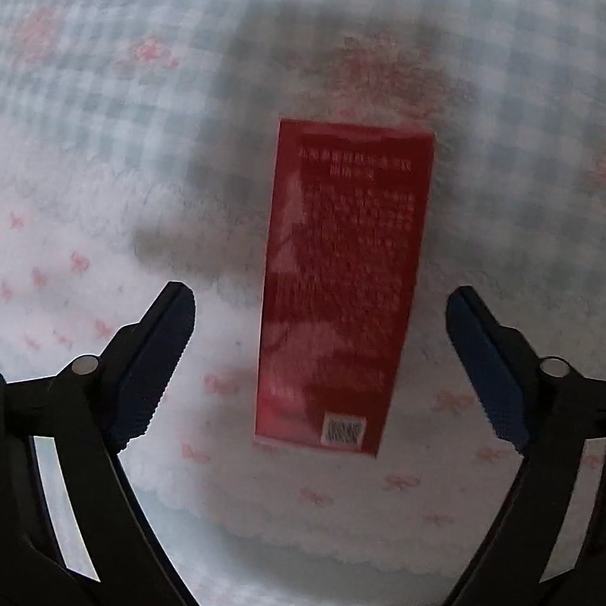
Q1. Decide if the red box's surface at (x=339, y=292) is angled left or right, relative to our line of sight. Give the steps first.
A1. Normal (right, down, forward): (-0.23, 0.31, -0.92)
Result: left

